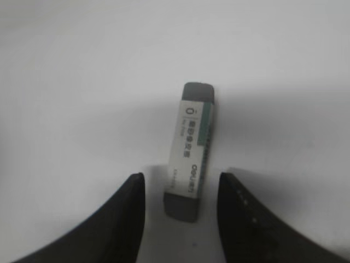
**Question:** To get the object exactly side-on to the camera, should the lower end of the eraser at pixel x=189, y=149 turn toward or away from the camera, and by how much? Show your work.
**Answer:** Ends: lower x=180, y=220; upper x=198, y=82
Axis, upper to lower (right, down, forward): [-0.14, 0.98, -0.15]
Result: turn it 6 degrees away from the camera

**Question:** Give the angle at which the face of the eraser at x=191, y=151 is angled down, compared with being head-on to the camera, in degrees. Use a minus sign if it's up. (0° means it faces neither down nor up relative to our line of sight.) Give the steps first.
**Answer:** Normal (right, down, forward): [-0.42, -0.20, -0.88]
Result: -8

